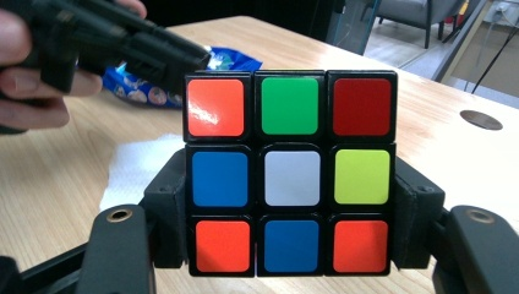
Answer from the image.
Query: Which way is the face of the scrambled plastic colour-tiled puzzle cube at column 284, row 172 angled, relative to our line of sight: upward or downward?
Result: Downward.
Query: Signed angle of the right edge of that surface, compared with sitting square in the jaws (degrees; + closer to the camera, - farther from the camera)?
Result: 0
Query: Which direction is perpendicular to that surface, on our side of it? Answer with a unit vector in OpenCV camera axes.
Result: (0.00, 0.13, -0.99)
